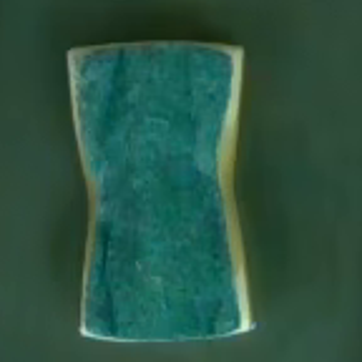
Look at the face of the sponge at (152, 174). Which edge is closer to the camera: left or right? The right edge
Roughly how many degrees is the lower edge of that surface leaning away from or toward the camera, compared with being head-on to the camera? 0 degrees
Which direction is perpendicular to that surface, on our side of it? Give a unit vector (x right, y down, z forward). [-0.15, 0.01, -0.99]
